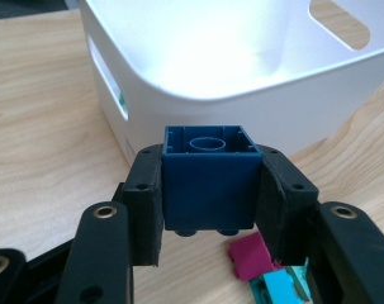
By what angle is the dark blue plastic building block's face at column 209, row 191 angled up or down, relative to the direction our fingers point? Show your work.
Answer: Normal (right, down, forward): [0.05, 0.31, -0.95]
Fingers: [-0.04, -0.30, 0.95]
Result: 1° down
